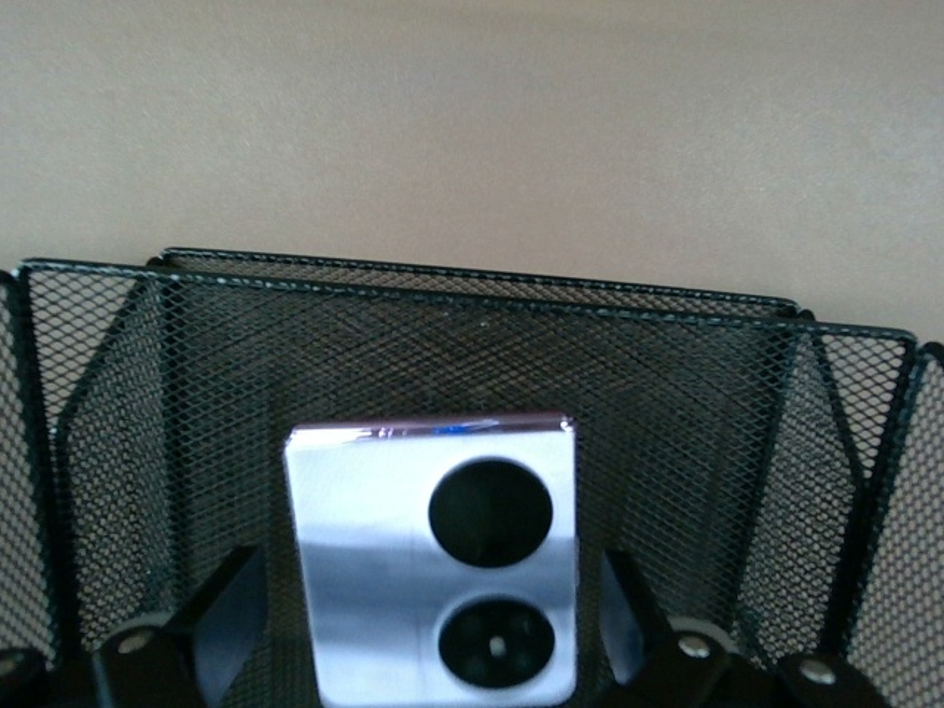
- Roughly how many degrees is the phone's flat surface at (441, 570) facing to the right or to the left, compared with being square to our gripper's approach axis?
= 0°.
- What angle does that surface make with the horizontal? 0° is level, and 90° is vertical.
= 0°.
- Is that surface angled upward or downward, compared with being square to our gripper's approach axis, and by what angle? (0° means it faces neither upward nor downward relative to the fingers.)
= 6° downward.
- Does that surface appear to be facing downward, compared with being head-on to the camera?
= Yes.
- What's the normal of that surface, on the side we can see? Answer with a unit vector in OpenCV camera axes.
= x=0.00, y=0.21, z=-0.98
